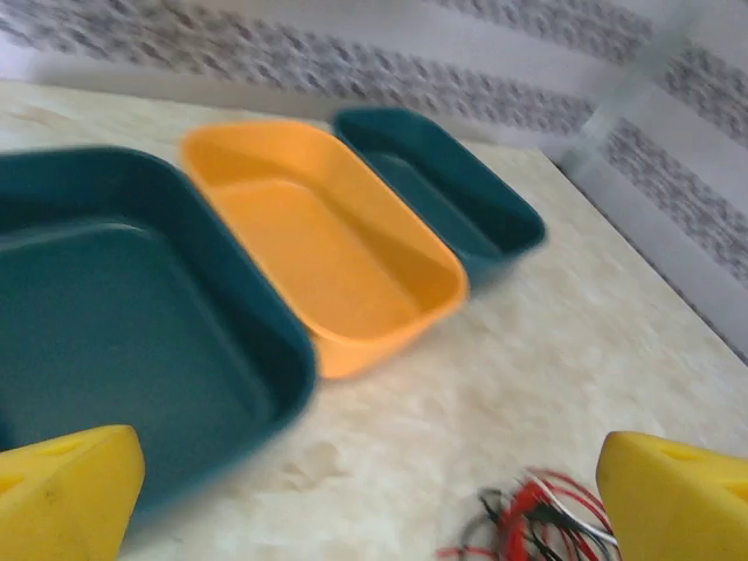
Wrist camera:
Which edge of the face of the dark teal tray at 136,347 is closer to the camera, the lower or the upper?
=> The lower edge
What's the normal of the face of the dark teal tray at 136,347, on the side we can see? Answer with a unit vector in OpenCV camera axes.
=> x=0.36, y=-0.65, z=-0.67
